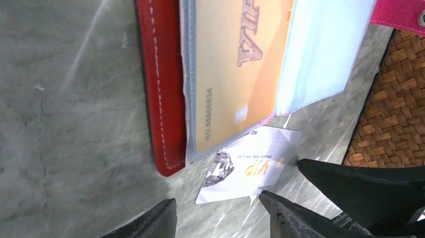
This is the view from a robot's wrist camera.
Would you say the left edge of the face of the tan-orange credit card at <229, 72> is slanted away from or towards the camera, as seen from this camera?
Towards

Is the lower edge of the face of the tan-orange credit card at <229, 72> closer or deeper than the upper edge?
Deeper

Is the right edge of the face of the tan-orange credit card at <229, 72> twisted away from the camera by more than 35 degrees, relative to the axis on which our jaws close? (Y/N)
Y

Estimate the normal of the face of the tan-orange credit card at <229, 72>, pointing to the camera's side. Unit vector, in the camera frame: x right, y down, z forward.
[0.67, 0.41, -0.62]

